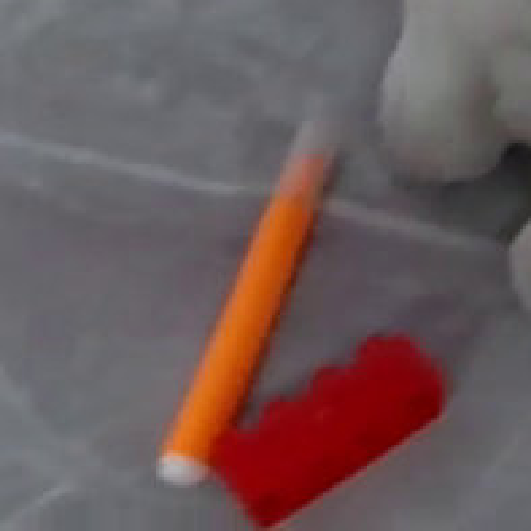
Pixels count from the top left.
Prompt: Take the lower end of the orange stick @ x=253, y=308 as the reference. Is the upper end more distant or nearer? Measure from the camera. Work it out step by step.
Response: Ends: upper x=324, y=125; lower x=176, y=484
Axis, lower to upper (right, down, forward): [0.31, -0.85, 0.42]
Result: more distant

